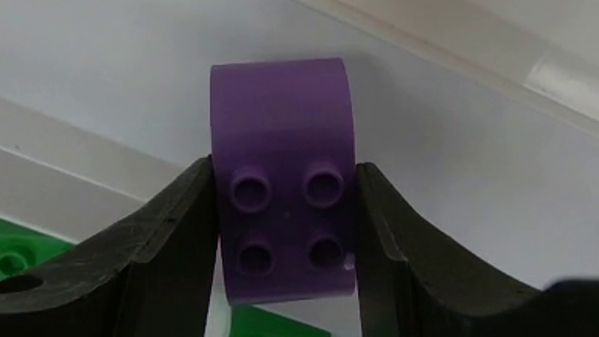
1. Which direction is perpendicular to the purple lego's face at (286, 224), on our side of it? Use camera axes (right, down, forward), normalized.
x=0.06, y=0.31, z=-0.95
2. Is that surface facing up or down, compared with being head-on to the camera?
Down
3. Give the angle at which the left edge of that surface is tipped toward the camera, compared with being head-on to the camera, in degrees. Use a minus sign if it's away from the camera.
3
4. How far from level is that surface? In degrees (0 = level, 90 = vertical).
5 deg
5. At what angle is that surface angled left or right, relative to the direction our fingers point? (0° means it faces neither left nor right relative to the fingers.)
Right by 6 deg
